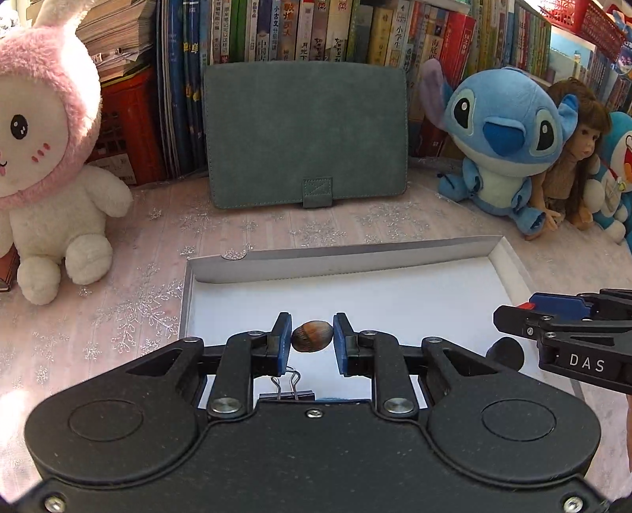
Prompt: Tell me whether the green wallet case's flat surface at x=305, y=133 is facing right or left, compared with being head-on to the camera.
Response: Right

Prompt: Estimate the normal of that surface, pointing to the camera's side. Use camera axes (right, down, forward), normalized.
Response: [0.24, 0.36, -0.90]

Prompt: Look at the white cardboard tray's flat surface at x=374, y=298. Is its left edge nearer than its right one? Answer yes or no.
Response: Yes

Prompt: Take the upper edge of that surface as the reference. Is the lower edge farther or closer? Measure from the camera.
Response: Closer

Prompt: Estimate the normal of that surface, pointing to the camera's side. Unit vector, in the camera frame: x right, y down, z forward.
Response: [0.10, -0.61, -0.78]

